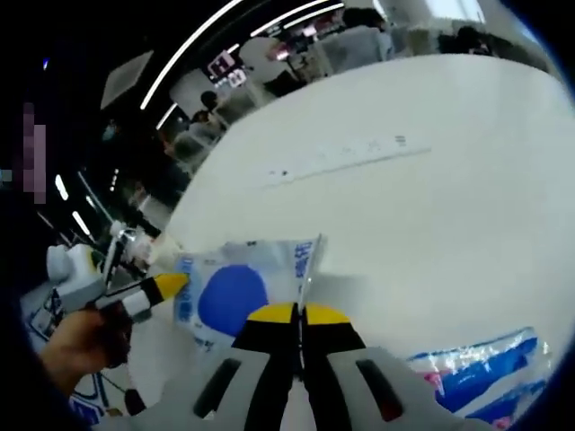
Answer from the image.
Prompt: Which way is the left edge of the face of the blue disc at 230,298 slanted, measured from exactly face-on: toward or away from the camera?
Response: away from the camera

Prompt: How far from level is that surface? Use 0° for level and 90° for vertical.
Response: 5°

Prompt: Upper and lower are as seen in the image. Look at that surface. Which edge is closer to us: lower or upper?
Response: the lower edge

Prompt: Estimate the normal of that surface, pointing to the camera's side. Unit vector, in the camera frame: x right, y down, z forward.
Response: (-0.51, -0.50, -0.70)

